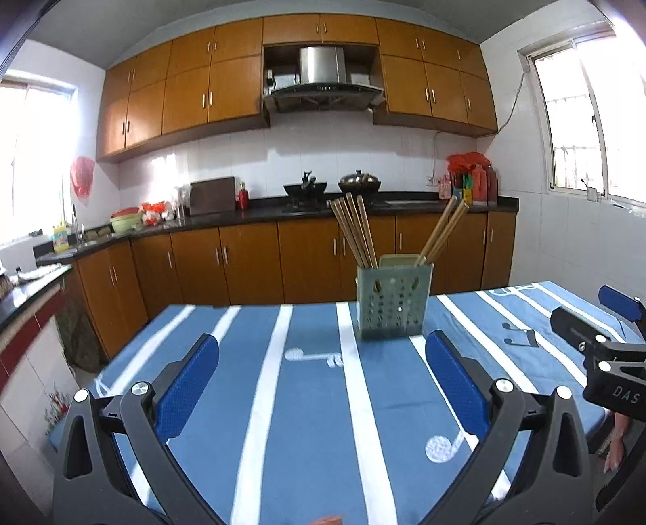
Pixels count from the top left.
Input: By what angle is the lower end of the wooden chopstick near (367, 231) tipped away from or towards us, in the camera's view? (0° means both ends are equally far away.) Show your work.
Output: Ends: lower (374, 268); upper (359, 195)
Axis, upper to lower (right, down, forward): x=0.28, y=0.72, z=0.64
Result: away from us by 37°
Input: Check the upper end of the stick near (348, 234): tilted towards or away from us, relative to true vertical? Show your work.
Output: Ends: upper (333, 200); lower (362, 268)
Axis, lower to upper (right, down, forward): x=-0.39, y=-0.74, z=-0.54
Up: x=-0.04, y=-0.96, z=-0.29
Result: towards us
